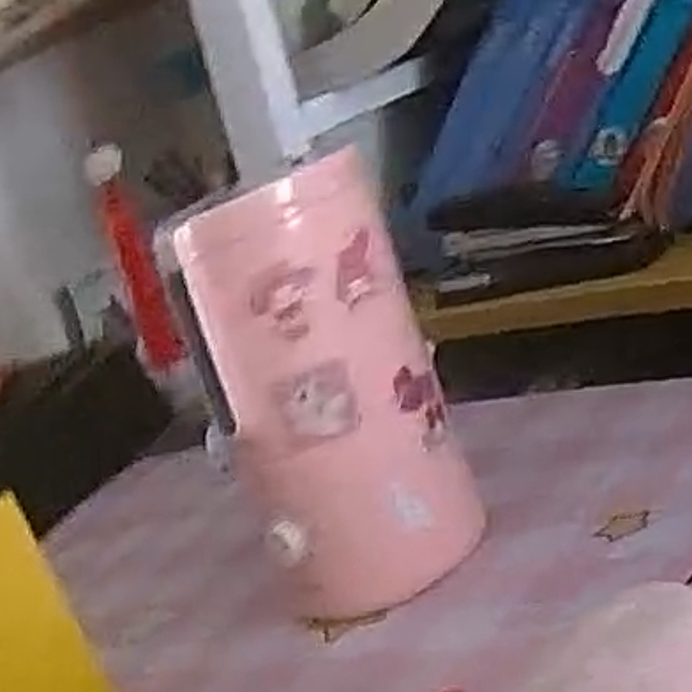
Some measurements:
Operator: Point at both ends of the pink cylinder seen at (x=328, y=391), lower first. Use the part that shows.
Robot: (x=388, y=607) and (x=282, y=172)
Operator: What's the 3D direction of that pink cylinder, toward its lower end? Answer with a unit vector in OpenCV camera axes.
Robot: (0.26, 0.94, 0.20)
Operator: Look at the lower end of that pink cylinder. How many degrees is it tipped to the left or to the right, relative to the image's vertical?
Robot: To the right by 14°.
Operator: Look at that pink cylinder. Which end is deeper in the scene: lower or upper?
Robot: The lower end.
